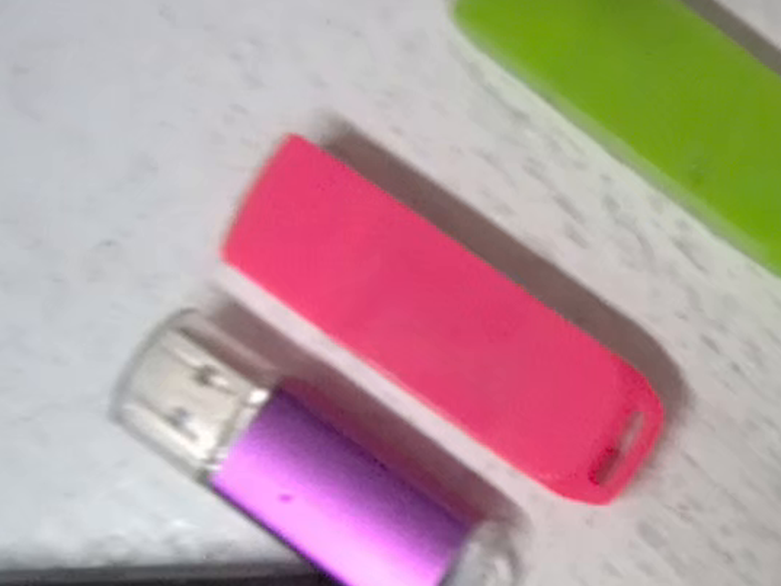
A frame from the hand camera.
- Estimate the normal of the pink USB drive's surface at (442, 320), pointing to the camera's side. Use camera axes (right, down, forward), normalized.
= x=-0.32, y=-0.18, z=-0.93
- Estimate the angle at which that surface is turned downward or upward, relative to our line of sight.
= 9 degrees up.
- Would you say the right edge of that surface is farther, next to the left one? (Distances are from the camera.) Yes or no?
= No.
